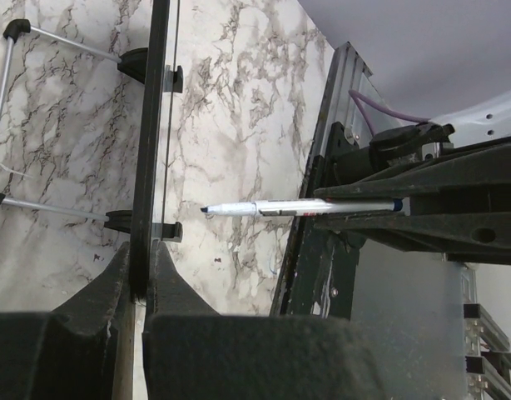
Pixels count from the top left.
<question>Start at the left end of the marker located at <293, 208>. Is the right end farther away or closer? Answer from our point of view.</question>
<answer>farther away</answer>
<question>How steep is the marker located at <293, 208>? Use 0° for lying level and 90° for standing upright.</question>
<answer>33°</answer>
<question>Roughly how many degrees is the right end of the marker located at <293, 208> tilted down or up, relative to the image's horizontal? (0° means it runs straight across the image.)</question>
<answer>up by 1°</answer>
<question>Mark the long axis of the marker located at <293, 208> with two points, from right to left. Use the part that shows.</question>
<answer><402, 205> and <200, 210></answer>
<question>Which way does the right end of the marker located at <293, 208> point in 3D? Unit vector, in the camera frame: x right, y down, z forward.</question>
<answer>x=0.96, y=-0.02, z=0.29</answer>
